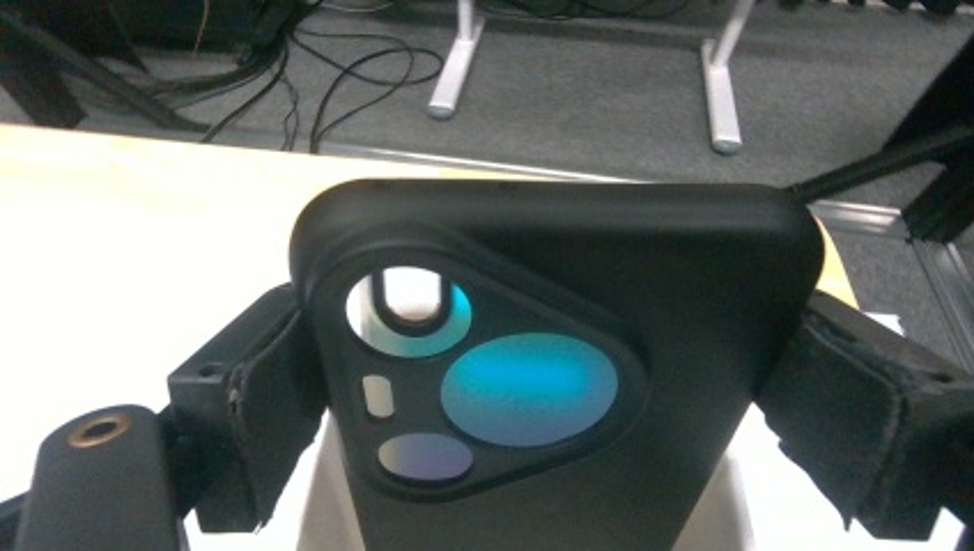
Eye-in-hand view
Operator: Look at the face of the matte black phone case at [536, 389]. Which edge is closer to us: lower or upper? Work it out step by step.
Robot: Normal (right, down, forward): (0.03, 0.50, -0.87)
Result: Upper.
